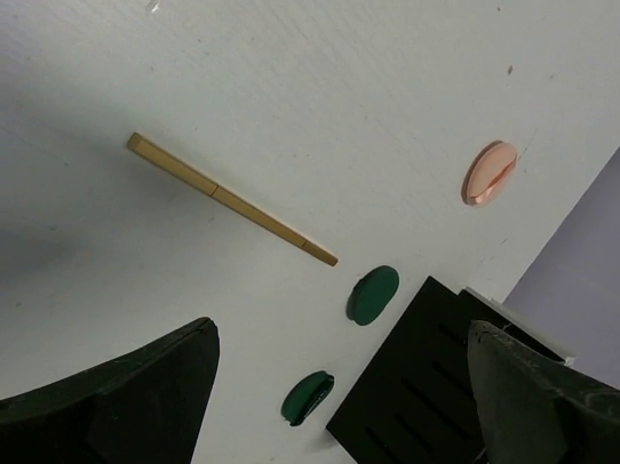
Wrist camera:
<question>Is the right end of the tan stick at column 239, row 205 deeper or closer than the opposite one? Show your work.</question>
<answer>Ends: right column 336, row 263; left column 129, row 139
Axis, left to right (right, down, forward): [0.51, 0.33, 0.79]
Result: deeper</answer>
